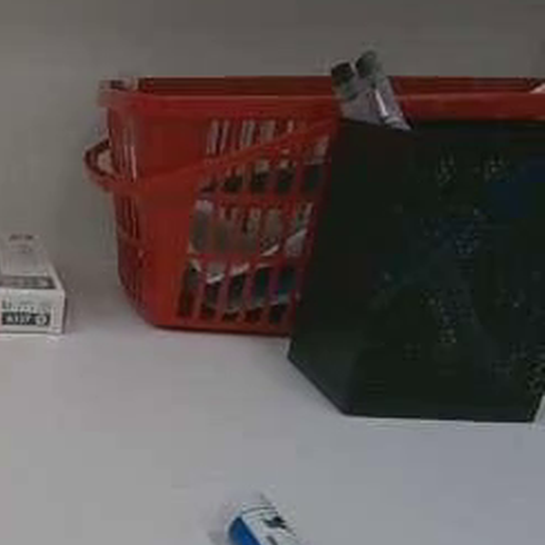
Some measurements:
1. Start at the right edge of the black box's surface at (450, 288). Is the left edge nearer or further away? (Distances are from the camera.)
nearer
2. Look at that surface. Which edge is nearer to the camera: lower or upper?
upper
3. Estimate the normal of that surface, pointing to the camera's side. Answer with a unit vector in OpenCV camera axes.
(0.26, 0.26, -0.93)
